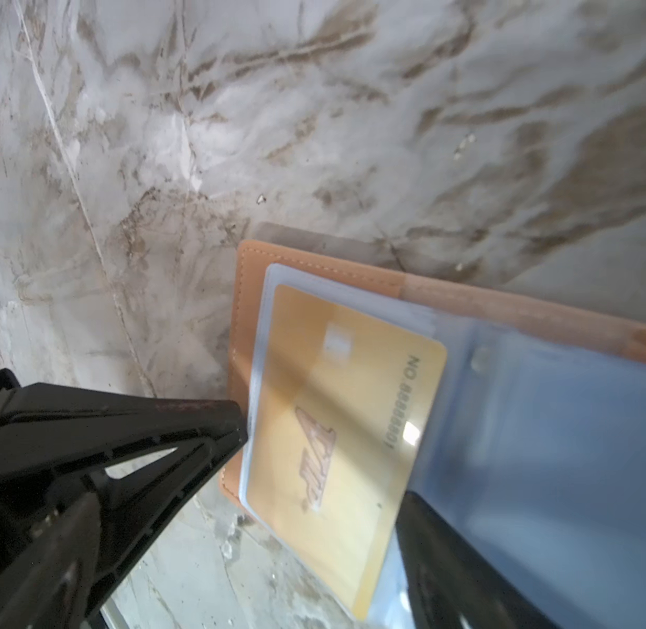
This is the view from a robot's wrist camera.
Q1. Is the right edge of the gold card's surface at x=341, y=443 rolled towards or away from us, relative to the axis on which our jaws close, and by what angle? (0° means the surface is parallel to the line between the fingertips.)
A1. Towards by 46 degrees

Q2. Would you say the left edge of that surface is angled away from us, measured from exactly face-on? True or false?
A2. True

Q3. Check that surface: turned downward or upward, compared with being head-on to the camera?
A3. Down

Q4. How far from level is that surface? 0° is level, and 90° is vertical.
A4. 5 degrees

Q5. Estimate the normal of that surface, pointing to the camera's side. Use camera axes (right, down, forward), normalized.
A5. x=-0.56, y=0.12, z=-0.82

